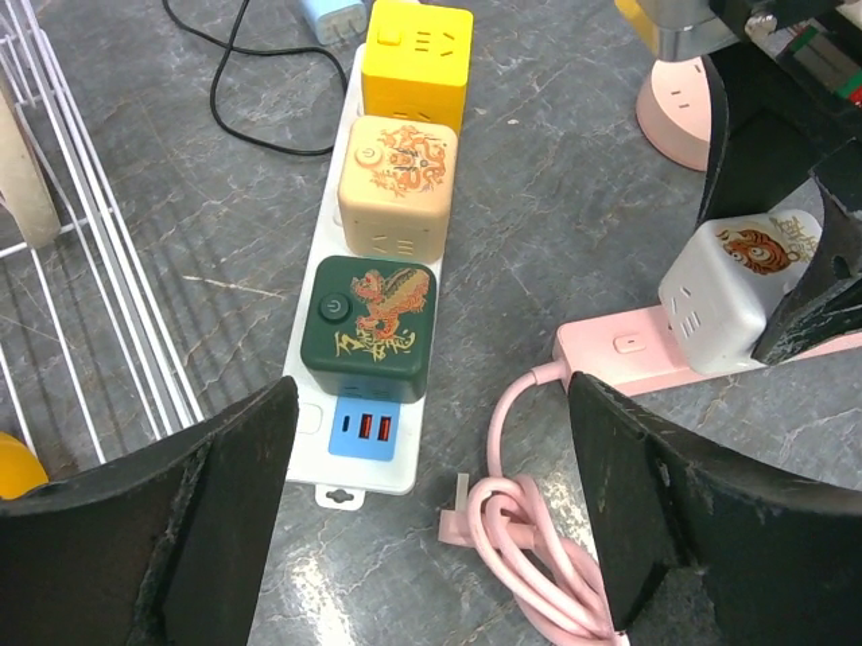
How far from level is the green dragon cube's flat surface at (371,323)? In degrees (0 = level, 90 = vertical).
1 degree

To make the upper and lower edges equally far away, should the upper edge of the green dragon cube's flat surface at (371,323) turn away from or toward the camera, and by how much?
turn it toward the camera by 20 degrees

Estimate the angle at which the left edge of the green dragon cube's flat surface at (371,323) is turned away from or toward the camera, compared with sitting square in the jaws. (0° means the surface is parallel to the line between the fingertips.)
toward by 1 degree

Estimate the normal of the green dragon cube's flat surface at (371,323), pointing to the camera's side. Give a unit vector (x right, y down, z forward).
x=0.01, y=-0.35, z=-0.94

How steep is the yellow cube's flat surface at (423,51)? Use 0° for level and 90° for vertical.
3 degrees

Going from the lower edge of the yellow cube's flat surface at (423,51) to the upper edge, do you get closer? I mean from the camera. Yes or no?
no

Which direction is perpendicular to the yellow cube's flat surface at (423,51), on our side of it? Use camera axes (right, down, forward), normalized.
x=0.06, y=-0.33, z=-0.94

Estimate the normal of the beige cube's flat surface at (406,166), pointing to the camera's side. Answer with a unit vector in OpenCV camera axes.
x=0.05, y=-0.34, z=-0.94

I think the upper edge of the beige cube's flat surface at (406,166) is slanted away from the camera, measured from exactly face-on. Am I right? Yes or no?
yes

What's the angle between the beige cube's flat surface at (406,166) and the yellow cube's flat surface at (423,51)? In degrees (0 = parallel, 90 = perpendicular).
1 degree

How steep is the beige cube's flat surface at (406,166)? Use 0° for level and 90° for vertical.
2 degrees

